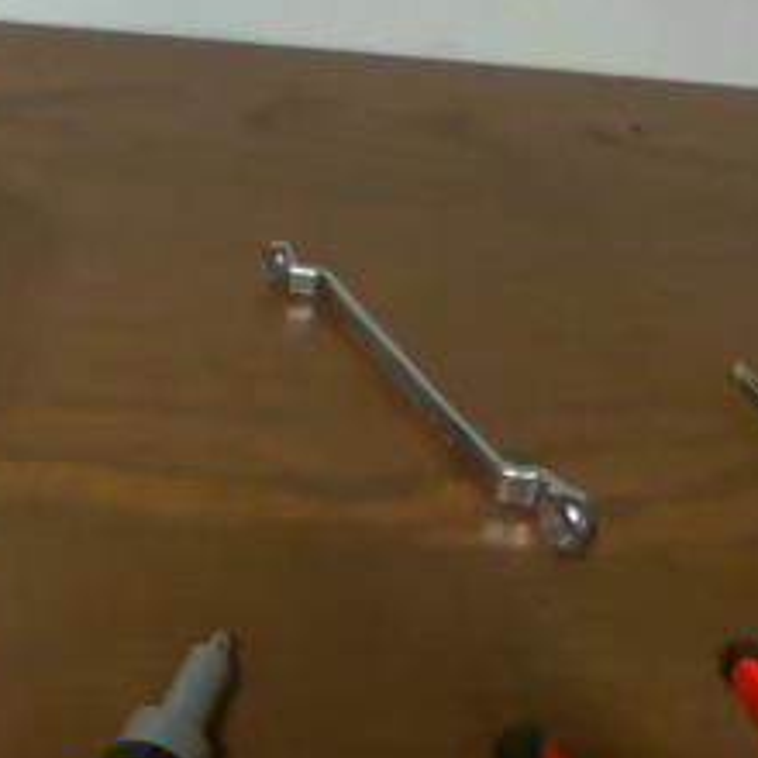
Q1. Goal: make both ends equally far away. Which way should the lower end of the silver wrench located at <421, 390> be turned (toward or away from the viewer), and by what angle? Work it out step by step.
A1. Ends: lower <581, 553>; upper <273, 239>
Axis, upper to lower (right, down, forward): (0.56, 0.59, -0.59)
Result: turn it away from the viewer by 35 degrees

